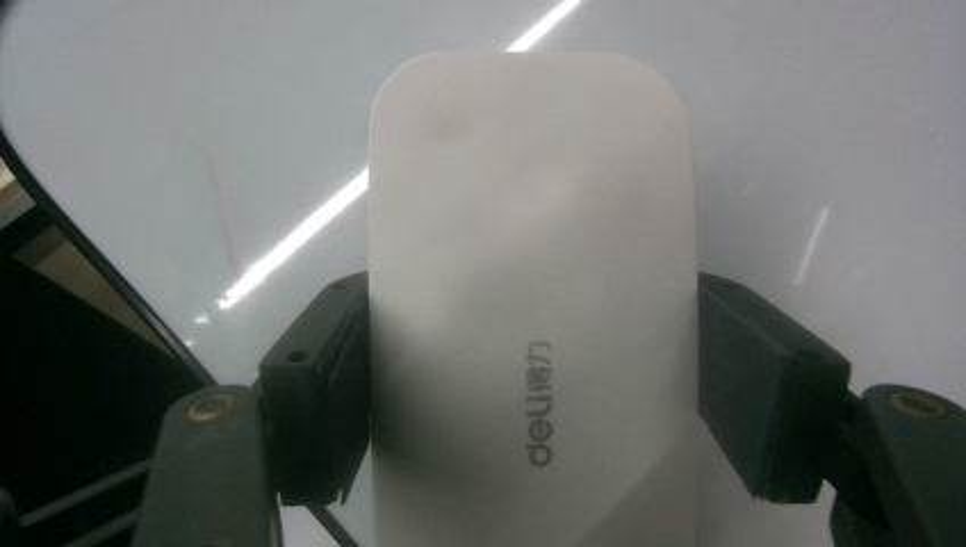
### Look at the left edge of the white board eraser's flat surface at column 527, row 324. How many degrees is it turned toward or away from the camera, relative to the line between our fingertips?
3 degrees toward the camera.

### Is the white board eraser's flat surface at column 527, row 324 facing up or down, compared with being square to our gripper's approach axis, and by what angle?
23 degrees up.

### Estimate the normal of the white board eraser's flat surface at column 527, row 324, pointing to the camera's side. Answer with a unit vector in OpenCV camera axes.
[0.05, -0.09, -0.99]

